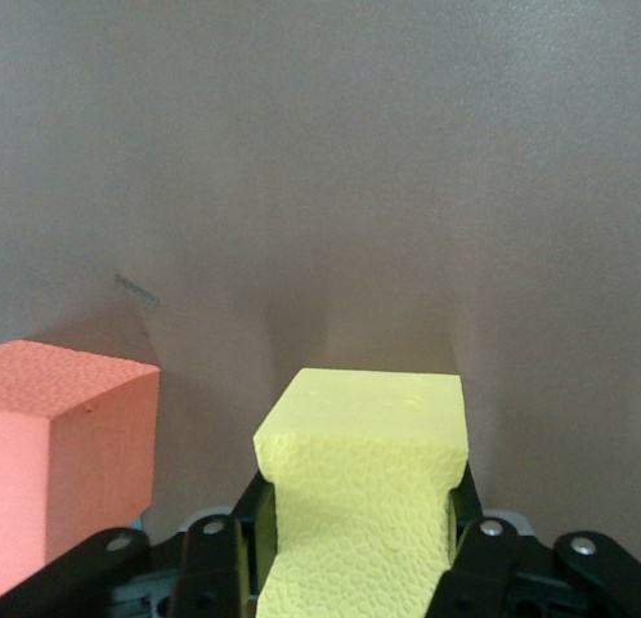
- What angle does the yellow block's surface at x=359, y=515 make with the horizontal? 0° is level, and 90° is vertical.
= 2 deg
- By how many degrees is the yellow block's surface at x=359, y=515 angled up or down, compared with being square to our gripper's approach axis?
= down by 4 deg
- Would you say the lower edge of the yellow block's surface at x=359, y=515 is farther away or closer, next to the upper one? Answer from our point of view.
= farther away
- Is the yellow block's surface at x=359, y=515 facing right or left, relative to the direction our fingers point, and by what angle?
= left by 3 deg
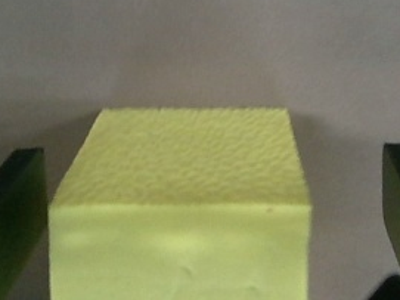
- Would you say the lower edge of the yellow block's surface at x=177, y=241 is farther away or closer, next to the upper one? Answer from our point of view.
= farther away
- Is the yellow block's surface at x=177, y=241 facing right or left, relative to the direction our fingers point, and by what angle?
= right by 3 deg
